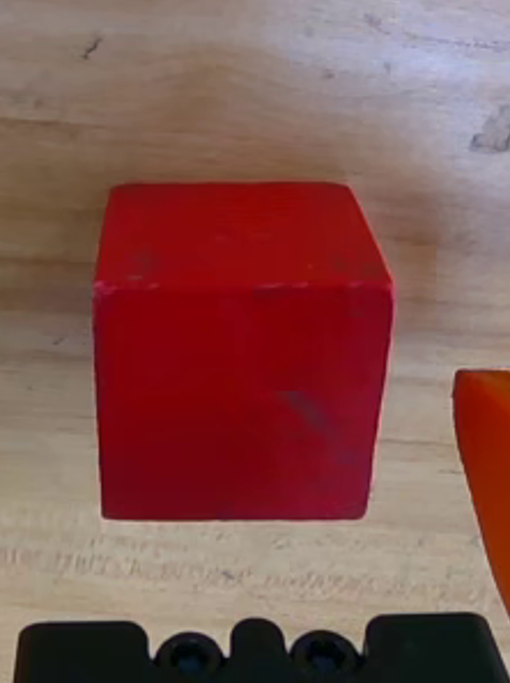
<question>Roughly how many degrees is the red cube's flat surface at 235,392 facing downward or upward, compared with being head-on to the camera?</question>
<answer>Down by 30°.</answer>
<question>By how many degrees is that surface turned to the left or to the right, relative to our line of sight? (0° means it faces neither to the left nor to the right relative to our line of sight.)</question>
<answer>Right by 4°.</answer>
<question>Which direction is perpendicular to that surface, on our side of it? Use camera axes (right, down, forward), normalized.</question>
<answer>(0.09, 0.46, -0.89)</answer>
